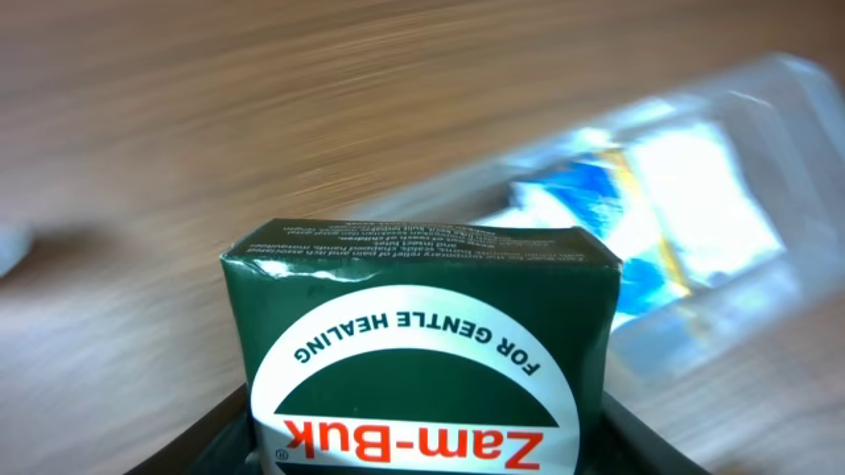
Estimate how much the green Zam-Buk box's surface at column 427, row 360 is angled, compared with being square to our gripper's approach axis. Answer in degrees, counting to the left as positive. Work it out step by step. Normal (right, down, forward): [-0.06, 0.24, -0.97]
Fingers: [0.01, -0.44, 0.90]
Result: 3
